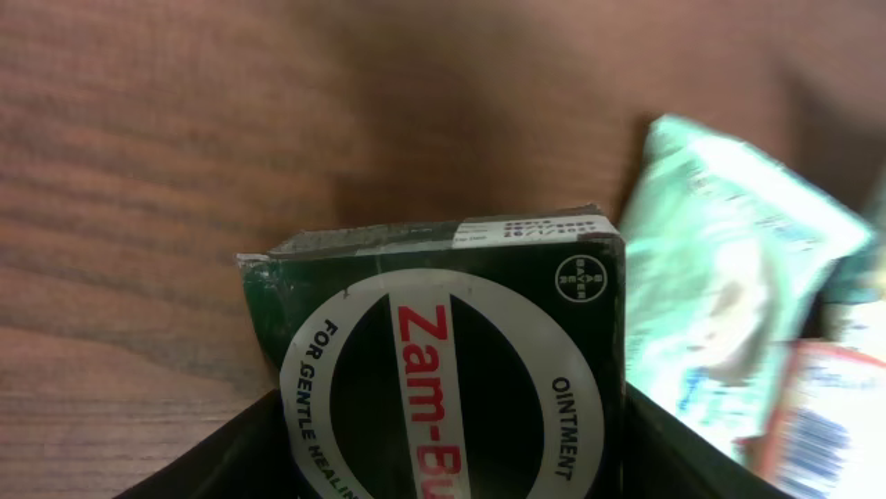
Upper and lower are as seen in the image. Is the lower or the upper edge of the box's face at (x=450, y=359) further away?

lower

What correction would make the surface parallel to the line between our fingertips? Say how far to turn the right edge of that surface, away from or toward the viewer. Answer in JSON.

{"turn": "away", "degrees": 7}

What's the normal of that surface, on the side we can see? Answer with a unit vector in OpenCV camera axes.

x=-0.13, y=0.24, z=-0.96

